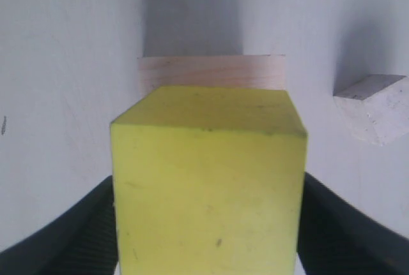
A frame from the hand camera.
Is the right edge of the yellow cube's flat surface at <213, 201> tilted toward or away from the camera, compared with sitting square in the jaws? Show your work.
Normal (right, down, forward): x=-0.12, y=0.35, z=-0.93
Line between the fingertips: x=1.00, y=0.02, z=0.02
Result: toward the camera
